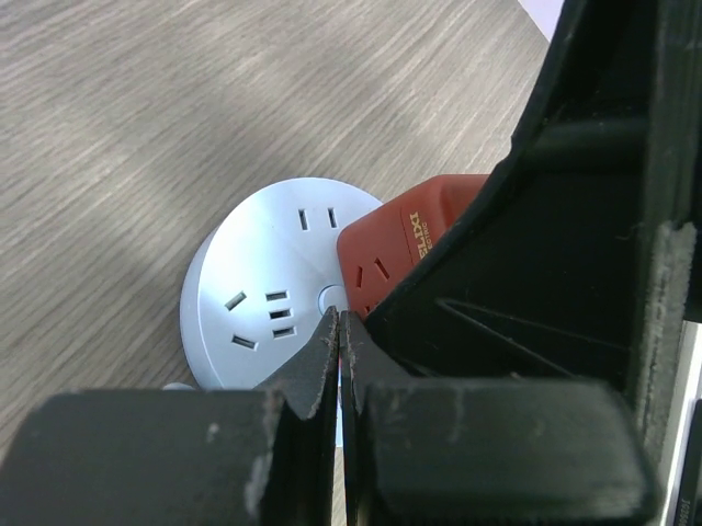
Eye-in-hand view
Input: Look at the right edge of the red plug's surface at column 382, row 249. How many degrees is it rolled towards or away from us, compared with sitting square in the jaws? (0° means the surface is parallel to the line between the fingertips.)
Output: 56° towards us
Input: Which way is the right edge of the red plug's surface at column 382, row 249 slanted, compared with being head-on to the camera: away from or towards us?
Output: Towards us
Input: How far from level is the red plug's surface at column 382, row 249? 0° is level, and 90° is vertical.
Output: 86°
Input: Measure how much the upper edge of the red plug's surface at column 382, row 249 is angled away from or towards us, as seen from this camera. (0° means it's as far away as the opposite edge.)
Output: 8° towards us
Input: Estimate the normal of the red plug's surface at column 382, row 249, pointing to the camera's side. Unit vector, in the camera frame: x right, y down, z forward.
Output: [-0.82, 0.11, -0.56]
